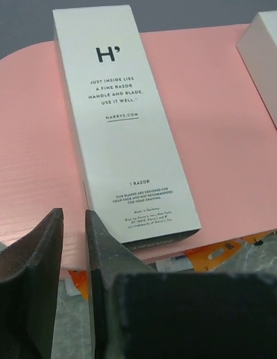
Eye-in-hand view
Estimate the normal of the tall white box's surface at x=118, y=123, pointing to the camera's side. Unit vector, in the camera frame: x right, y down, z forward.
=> [0.27, -0.34, -0.90]
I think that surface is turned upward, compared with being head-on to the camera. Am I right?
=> yep
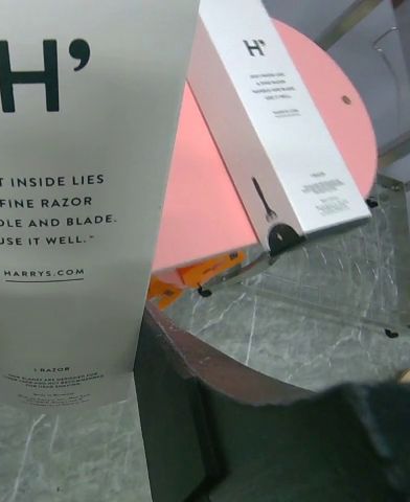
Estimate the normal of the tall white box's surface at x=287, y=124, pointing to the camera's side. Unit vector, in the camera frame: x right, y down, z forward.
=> [0.52, -0.32, -0.80]
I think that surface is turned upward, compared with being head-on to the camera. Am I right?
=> yep
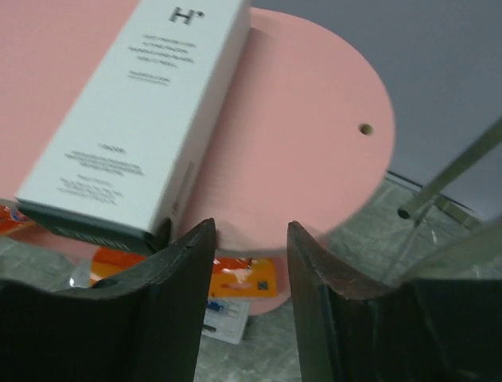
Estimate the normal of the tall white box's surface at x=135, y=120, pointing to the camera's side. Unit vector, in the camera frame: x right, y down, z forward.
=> [0.01, -0.46, -0.89]
